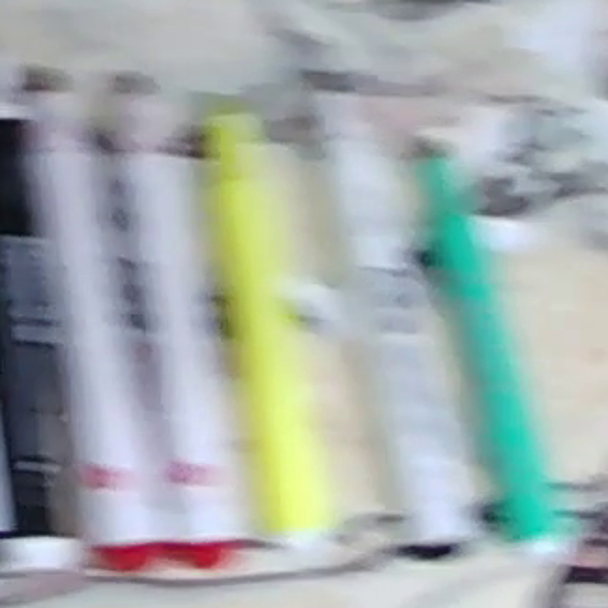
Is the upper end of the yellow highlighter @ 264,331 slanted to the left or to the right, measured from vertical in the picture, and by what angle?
To the left by 10 deg.

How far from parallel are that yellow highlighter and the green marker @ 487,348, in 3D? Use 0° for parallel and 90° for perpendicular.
3 deg.

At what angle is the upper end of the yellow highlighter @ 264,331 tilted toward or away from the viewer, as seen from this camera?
Away from the viewer by 11 deg.

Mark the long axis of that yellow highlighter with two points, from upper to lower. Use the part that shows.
225,111 and 301,546

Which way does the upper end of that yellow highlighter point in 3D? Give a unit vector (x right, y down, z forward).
x=-0.18, y=-0.96, z=0.21

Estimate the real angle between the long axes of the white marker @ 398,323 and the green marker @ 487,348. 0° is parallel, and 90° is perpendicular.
3 deg.

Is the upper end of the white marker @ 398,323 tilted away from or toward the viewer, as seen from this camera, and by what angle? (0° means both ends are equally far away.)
Away from the viewer by 9 deg.

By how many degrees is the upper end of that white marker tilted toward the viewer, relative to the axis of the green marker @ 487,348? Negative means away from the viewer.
2

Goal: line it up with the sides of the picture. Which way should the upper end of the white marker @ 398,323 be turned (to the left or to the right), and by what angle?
Turn it to the right by 13 deg.

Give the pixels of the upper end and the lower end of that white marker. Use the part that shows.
340,87 and 452,554

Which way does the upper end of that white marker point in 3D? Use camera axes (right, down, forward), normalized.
x=-0.21, y=-0.96, z=0.19

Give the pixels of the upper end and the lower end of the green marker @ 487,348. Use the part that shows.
426,144 and 542,549

